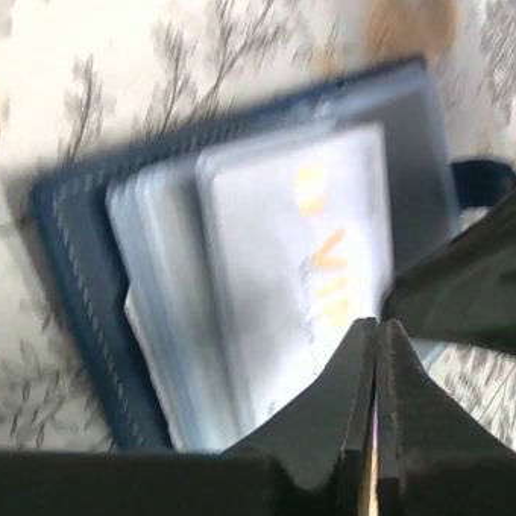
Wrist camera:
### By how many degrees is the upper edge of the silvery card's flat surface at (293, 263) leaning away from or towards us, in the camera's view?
6° towards us

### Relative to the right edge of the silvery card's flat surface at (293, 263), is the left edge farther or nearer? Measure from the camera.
nearer

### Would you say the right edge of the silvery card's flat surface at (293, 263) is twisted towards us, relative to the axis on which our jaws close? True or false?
false

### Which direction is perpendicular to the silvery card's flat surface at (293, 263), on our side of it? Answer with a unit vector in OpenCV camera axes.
x=0.68, y=0.07, z=-0.73

